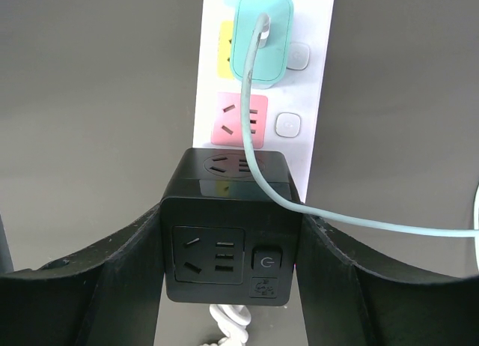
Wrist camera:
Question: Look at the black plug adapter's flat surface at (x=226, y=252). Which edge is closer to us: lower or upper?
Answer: upper

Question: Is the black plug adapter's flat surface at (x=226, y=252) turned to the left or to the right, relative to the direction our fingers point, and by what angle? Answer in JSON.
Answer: {"direction": "left", "degrees": 1}

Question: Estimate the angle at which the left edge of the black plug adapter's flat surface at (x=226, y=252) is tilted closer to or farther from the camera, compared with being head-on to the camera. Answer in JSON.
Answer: {"direction": "farther", "degrees": 3}

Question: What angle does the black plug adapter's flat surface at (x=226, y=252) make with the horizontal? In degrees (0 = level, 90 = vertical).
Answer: 10 deg

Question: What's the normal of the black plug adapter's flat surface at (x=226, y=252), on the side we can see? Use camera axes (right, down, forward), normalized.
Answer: (-0.01, 0.37, -0.93)

